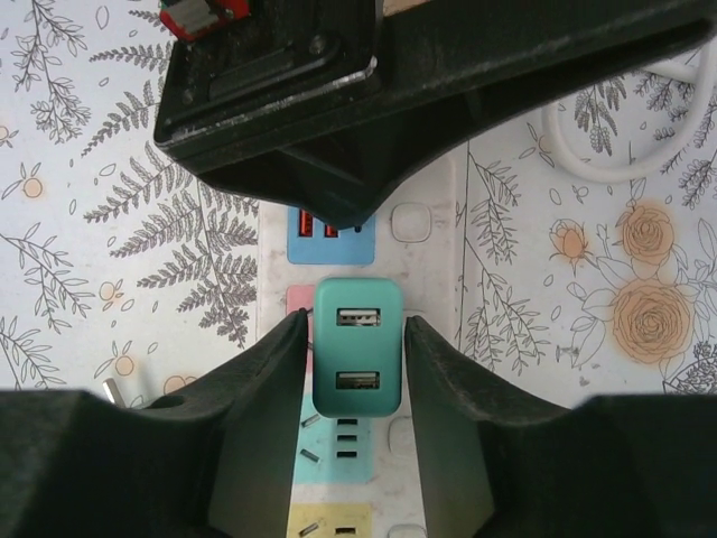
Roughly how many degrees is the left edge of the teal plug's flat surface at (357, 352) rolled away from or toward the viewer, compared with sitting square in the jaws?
Toward the viewer by 3 degrees.
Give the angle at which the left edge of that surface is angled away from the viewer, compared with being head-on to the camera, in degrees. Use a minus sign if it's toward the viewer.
-2
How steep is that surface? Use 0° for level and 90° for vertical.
1 degree.
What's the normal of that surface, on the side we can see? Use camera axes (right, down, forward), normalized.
[0.04, -0.01, -1.00]
